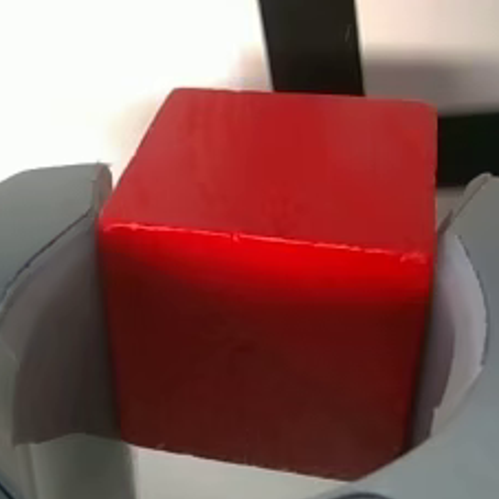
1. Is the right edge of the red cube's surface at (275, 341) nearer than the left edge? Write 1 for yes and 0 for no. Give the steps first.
Normal (right, down, forward): x=-0.17, y=0.49, z=-0.85
Result: 1
